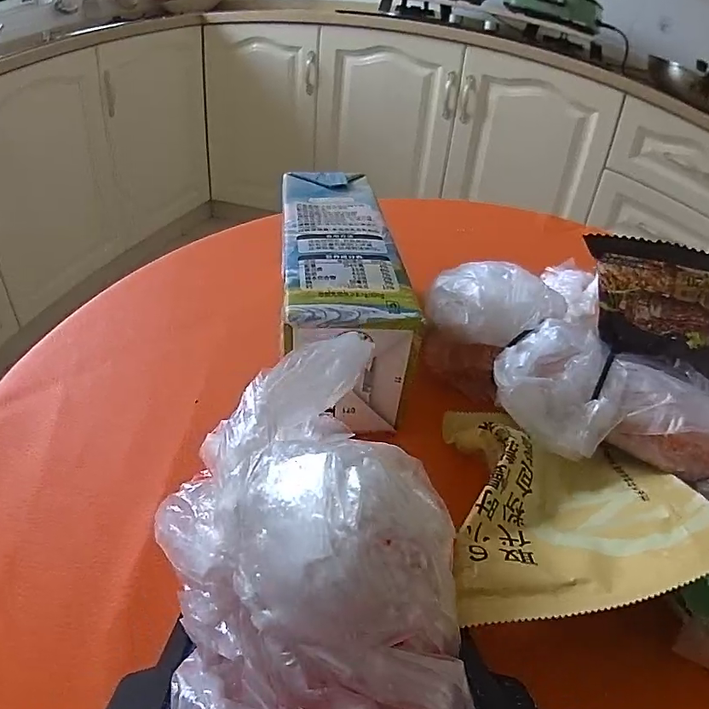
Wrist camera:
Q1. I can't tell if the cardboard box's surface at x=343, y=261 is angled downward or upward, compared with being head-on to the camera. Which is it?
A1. upward

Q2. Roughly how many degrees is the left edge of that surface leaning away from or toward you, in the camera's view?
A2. toward me by 8°

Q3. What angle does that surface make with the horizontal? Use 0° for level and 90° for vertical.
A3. 1°

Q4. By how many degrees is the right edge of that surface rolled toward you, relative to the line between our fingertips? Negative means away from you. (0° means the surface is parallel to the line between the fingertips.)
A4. -1

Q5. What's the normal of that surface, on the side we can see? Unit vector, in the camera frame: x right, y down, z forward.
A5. [0.08, -0.77, -0.64]

